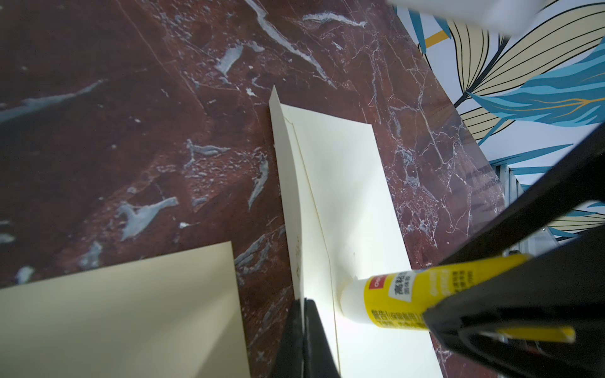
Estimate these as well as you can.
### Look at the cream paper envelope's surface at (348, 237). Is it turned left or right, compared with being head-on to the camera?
right

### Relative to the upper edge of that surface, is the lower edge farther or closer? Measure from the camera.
closer

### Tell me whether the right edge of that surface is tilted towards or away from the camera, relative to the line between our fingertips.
away

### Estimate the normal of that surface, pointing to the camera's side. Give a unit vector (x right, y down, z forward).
(0.53, -0.31, -0.79)

